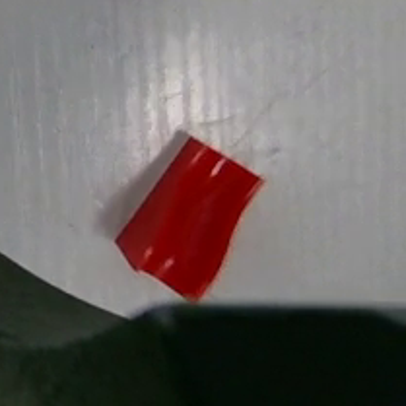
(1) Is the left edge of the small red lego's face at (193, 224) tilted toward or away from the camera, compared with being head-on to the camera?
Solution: toward
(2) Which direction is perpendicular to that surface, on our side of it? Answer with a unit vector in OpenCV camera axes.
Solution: [0.28, -0.09, -0.95]
